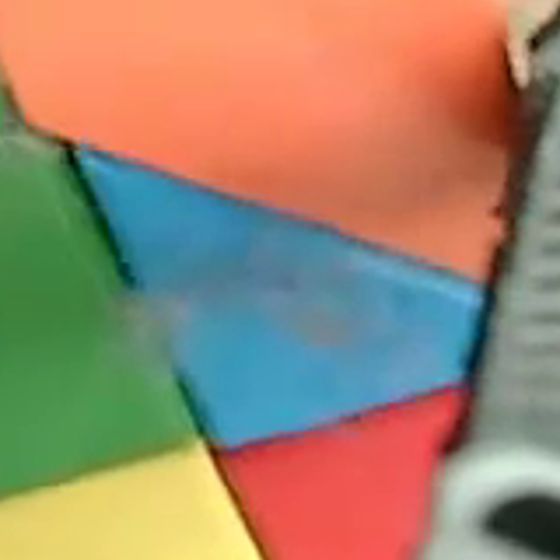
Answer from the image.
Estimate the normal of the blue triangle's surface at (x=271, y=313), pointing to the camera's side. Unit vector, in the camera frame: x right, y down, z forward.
[0.14, 0.68, -0.72]
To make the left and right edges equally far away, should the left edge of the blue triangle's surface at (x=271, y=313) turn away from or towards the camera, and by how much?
turn it 11° away from the camera
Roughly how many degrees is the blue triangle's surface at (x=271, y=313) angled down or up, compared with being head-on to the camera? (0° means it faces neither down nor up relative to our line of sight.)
44° down
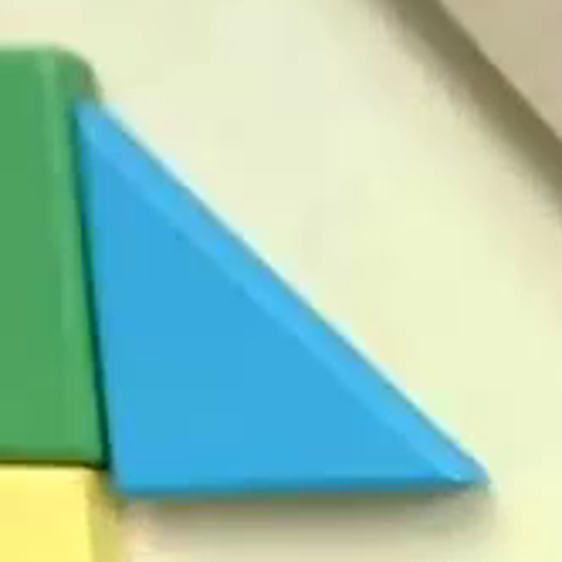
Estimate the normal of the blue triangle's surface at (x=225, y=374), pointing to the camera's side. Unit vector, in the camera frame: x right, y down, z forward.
[-0.29, -0.03, -0.96]
